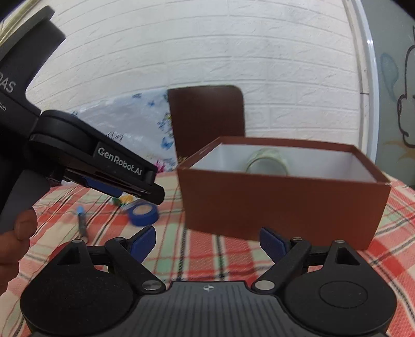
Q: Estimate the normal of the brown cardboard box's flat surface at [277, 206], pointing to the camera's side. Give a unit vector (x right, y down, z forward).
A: [-0.39, 0.40, -0.83]
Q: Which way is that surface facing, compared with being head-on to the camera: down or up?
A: down
